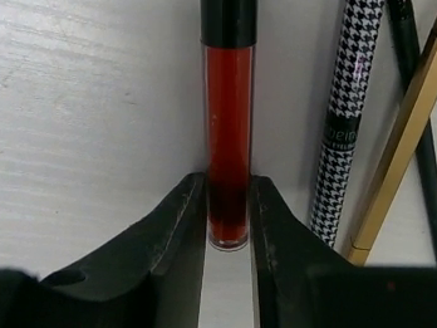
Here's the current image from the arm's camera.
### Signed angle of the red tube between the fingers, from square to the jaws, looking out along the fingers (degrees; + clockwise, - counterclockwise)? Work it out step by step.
Ends: upper (227, 46); lower (228, 249)
Axis, lower to upper (right, down, forward): x=-0.01, y=-0.80, z=-0.60
Fingers: x=0.04, y=-0.82, z=0.58
Result: 1

